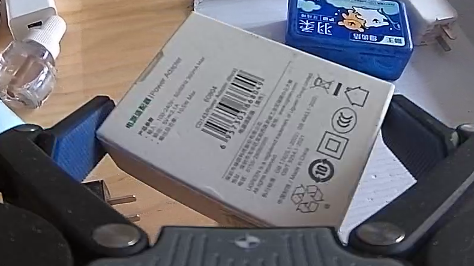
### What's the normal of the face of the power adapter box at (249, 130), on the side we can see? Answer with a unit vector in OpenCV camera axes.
[-0.04, -0.42, -0.91]

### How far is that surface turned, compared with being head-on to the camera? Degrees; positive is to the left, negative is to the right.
1

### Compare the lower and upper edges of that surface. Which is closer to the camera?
Lower.

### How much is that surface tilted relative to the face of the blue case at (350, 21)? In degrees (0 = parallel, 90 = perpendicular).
8°.

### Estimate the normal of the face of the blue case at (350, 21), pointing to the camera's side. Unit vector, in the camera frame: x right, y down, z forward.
[0.01, -0.54, -0.84]

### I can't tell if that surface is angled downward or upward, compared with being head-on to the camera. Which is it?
Up.

